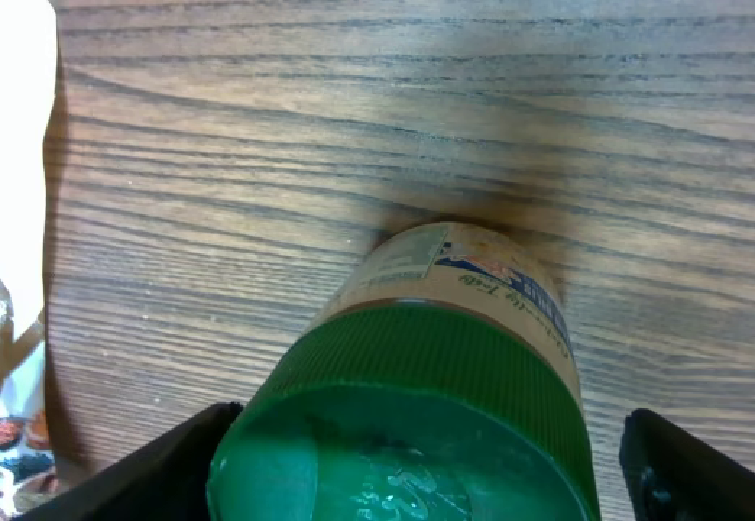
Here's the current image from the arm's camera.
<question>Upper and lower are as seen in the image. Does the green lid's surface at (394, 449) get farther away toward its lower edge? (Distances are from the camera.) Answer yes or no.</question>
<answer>yes</answer>
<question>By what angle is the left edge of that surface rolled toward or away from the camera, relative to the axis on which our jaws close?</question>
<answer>6° away</answer>
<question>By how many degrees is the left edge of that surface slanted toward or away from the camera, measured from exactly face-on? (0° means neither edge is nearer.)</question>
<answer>13° away</answer>
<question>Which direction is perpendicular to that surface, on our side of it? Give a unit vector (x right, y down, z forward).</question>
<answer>(-0.22, 0.29, -0.93)</answer>
